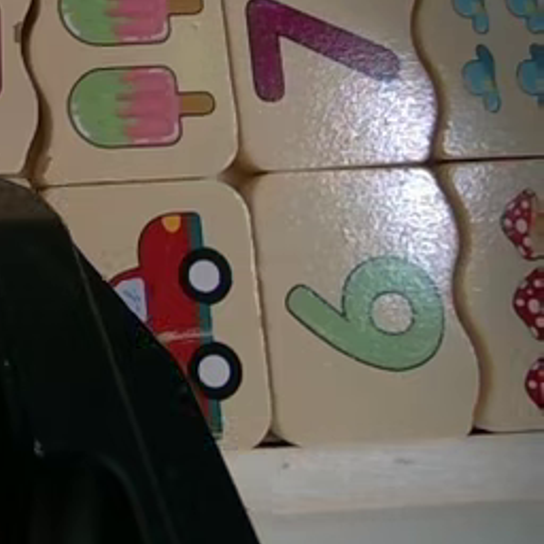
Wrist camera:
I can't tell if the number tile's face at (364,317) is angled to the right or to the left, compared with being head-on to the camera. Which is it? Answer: right
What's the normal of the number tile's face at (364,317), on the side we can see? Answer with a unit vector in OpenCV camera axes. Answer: (0.46, 0.00, -0.89)
